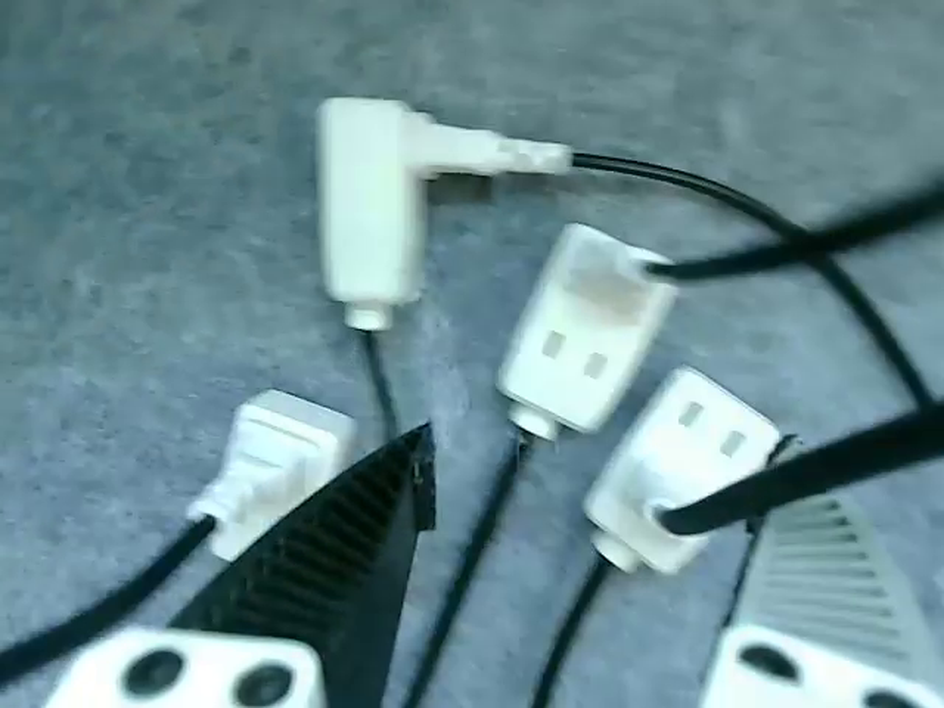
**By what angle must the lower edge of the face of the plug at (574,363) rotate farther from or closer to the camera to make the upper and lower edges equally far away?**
turn it closer to the camera by 17 degrees

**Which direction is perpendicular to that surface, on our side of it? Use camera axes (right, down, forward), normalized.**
(-0.11, 0.28, -0.95)

